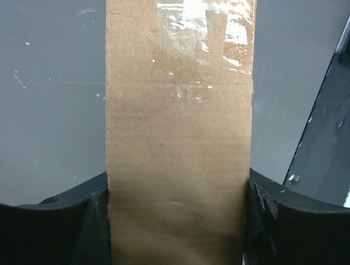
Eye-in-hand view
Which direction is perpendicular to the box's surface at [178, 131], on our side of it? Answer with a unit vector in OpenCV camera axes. (0.08, 0.08, -0.99)
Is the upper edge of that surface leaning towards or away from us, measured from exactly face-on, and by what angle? 4° towards
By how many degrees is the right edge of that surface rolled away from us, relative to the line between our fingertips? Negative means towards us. 7
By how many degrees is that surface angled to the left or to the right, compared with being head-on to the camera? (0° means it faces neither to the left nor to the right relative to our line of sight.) 5° right
